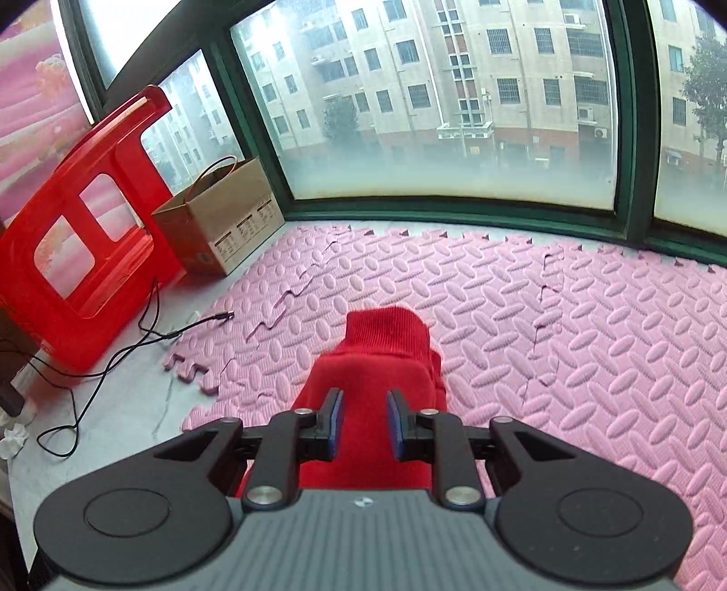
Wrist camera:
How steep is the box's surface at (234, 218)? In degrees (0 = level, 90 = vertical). 90 deg
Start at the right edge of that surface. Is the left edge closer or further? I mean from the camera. closer
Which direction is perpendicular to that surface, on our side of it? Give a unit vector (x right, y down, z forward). (0.85, 0.11, -0.52)
